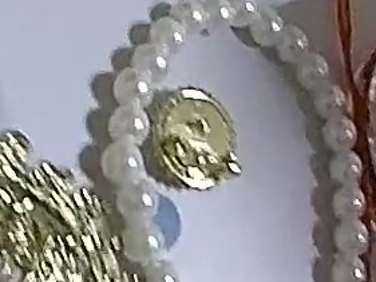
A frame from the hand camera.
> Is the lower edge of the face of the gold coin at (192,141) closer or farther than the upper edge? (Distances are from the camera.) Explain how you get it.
Normal (right, down, forward): [0.53, -0.25, -0.81]
Result: closer
